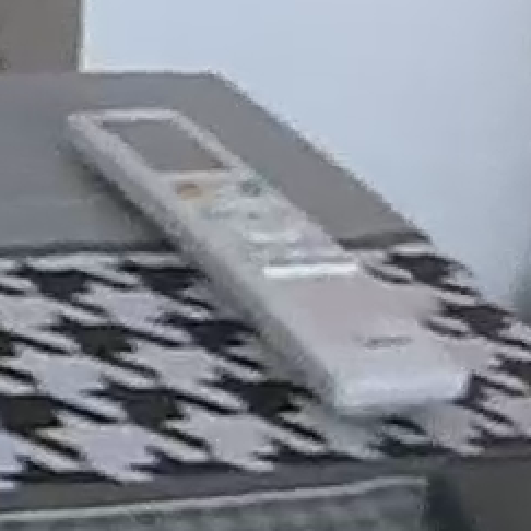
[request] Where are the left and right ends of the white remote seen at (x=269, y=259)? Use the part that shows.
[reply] (x=83, y=97) and (x=442, y=434)
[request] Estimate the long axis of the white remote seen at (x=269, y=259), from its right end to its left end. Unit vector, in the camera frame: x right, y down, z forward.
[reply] [-0.51, -0.44, 0.74]
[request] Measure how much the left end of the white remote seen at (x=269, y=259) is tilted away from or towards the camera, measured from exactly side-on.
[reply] away by 49 degrees
